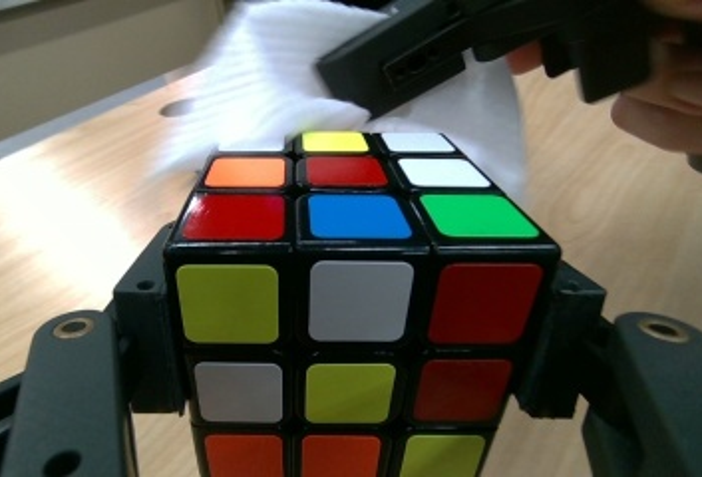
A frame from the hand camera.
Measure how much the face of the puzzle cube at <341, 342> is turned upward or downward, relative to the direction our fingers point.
downward by 8 deg
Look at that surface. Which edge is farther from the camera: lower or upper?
the lower edge
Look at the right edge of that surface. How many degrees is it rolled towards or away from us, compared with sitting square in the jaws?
towards us by 1 deg
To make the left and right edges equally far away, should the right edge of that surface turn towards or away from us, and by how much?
turn it towards us by 6 deg
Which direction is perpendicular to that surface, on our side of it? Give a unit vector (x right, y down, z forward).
x=0.10, y=0.43, z=-0.90
